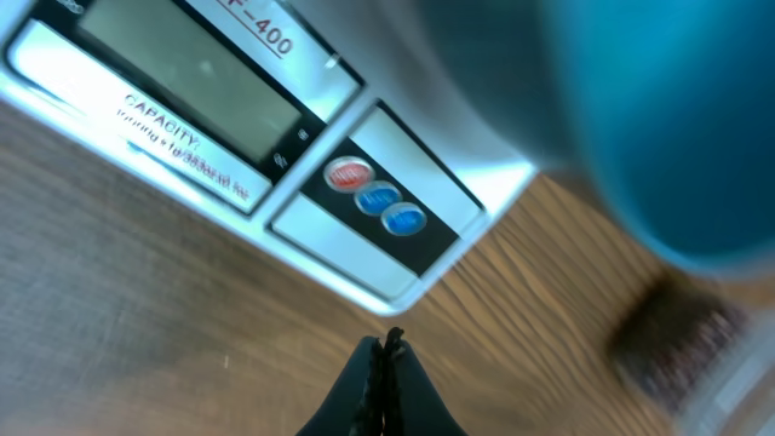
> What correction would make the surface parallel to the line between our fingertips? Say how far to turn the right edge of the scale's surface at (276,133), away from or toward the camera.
Turn it toward the camera by 21 degrees
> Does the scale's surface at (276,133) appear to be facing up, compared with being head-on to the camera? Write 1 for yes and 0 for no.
0
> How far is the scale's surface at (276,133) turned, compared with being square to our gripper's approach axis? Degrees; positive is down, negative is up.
3
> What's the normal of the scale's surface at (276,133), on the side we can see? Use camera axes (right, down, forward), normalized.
[0.35, 0.46, -0.82]
